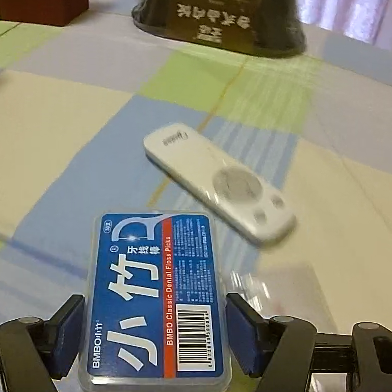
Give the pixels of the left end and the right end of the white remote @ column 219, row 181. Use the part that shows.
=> column 151, row 129 and column 286, row 235
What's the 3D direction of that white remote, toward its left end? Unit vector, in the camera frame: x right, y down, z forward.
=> x=-0.69, y=-0.57, z=0.45
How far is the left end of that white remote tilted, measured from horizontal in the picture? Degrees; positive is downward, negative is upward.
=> -38
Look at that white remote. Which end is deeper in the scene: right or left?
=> left
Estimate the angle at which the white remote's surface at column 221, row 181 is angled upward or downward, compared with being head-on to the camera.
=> 44° up
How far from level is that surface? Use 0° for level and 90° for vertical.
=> 2°
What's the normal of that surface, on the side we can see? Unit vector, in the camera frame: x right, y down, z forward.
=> x=0.06, y=-0.66, z=-0.75
